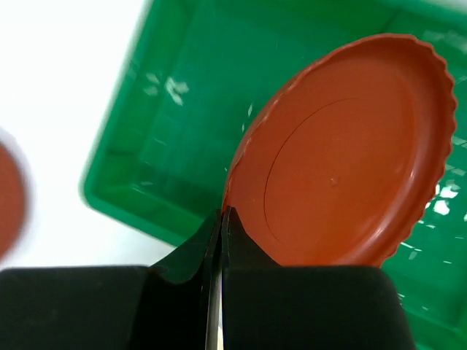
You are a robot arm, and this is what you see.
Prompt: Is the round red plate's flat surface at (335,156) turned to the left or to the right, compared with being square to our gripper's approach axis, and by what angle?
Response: to the right by 22°

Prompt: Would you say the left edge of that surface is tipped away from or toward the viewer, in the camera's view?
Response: toward the viewer

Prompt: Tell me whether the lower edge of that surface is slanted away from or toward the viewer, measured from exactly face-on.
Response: away from the viewer

